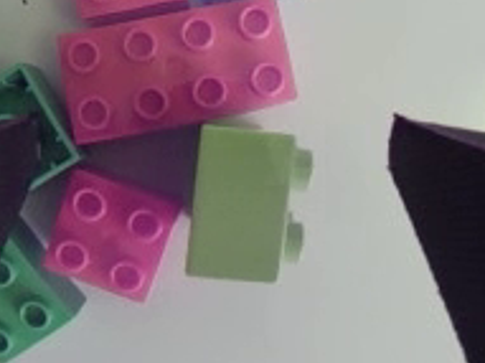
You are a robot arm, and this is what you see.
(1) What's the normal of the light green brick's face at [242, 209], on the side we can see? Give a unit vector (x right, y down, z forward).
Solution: [0.04, 0.12, -0.99]
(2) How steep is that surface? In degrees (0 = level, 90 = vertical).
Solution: 1 degree
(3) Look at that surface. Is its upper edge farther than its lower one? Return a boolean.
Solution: False
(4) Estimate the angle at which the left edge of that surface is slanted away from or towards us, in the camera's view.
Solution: Towards us by 3 degrees
